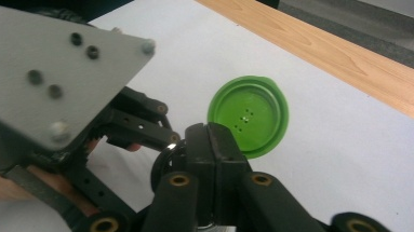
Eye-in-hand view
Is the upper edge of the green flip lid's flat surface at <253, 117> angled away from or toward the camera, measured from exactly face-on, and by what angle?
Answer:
5° toward the camera.
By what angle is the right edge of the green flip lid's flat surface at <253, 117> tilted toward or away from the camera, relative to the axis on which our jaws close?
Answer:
24° toward the camera.
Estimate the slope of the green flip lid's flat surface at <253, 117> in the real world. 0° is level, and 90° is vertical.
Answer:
44°.
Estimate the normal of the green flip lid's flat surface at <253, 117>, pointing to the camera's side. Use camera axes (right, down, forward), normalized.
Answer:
[-0.31, 0.08, -0.95]
